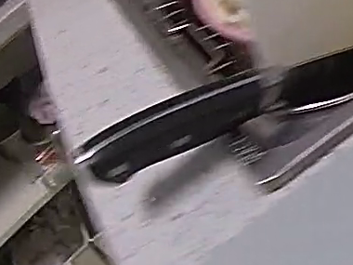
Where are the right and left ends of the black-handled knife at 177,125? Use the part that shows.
279,85 and 78,172
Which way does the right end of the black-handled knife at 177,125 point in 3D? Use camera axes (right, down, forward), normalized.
[0.92, -0.36, 0.18]
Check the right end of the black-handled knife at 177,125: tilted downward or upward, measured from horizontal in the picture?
up
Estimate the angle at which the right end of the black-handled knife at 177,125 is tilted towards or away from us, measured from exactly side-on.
away by 11°
